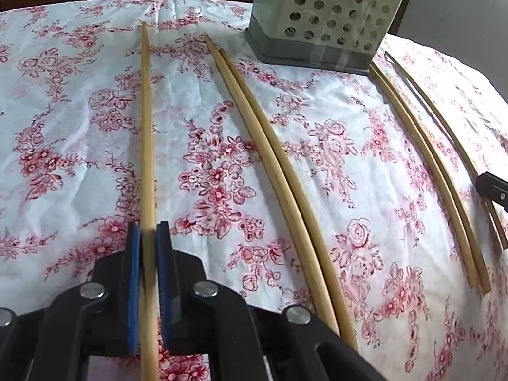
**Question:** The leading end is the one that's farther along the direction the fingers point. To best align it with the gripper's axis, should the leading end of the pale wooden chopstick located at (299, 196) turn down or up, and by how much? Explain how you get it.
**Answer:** Ends: upper (220, 47); lower (352, 353)
Axis, lower to upper (right, down, forward): [-0.32, -0.83, 0.45]
Fingers: [-0.34, -0.36, 0.87]
Result: Turn it down by 36 degrees

